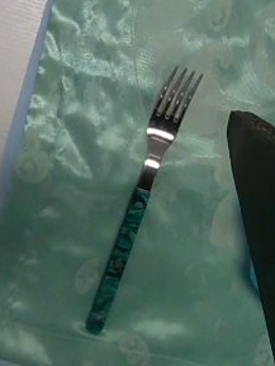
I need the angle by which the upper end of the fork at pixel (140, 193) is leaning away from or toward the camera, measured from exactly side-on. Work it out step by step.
Ends: upper (183, 67); lower (92, 333)
Axis, lower to upper (right, down, forward): x=0.33, y=-0.94, z=-0.12
Result: 8° toward the camera
